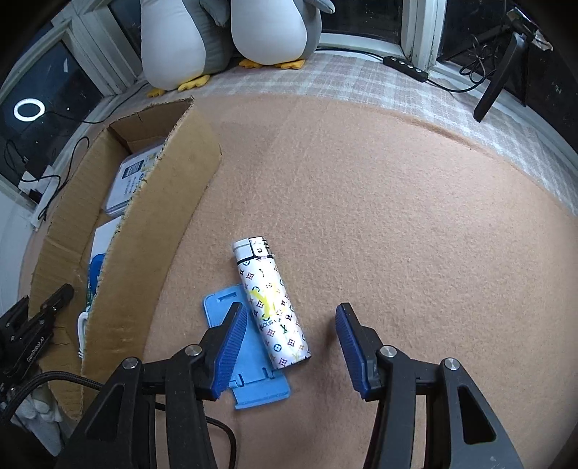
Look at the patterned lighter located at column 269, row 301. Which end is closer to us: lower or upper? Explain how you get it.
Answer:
Ends: upper column 247, row 237; lower column 293, row 363
Axis, lower to upper (right, down, forward): (-0.36, -0.84, 0.42)
Result: The lower end.
